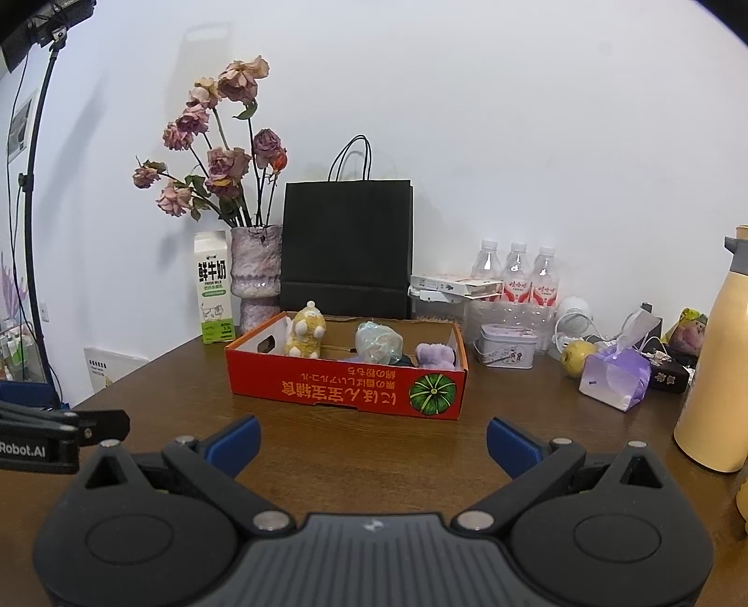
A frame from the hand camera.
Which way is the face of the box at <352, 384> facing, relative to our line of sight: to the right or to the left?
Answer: To the left.
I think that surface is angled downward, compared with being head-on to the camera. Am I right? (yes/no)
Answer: Yes.
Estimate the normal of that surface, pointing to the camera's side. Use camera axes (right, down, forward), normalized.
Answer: x=-0.16, y=0.25, z=-0.95
